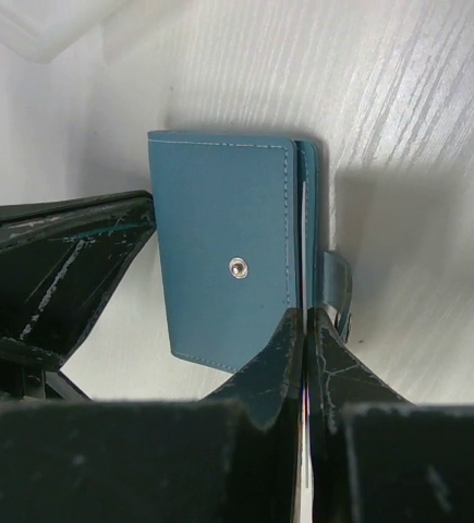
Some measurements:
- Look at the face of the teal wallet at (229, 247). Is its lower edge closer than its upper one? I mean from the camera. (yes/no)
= No
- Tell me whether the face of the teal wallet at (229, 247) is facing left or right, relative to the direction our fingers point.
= Left
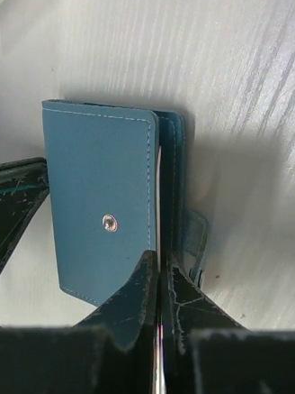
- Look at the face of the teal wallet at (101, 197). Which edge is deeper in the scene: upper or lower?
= Lower
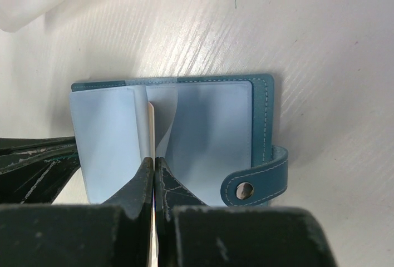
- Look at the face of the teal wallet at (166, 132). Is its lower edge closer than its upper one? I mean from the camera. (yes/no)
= No
